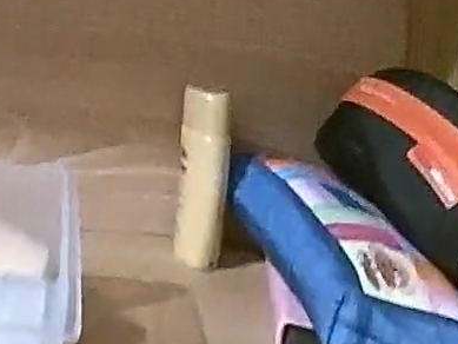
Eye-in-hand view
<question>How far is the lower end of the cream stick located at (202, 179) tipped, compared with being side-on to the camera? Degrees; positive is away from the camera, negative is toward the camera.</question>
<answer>15</answer>
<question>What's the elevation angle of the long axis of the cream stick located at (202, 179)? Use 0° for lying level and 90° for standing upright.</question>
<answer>89°</answer>
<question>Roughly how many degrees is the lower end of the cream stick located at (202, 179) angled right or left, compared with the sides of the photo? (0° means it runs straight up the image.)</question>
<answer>3° left</answer>
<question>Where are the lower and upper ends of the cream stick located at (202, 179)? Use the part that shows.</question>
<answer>(194, 271) and (205, 88)</answer>
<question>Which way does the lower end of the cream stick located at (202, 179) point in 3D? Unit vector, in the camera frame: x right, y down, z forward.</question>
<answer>(-0.12, 0.96, 0.24)</answer>
